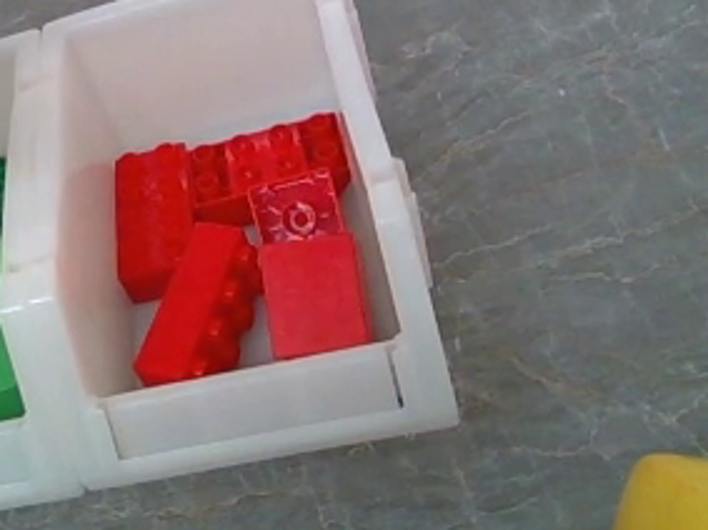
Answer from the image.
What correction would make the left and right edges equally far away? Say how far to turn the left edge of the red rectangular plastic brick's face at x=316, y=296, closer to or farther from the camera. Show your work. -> Normal (right, down, forward): [-0.12, -0.16, -0.98]
Result: Turn it 9 degrees closer to the camera
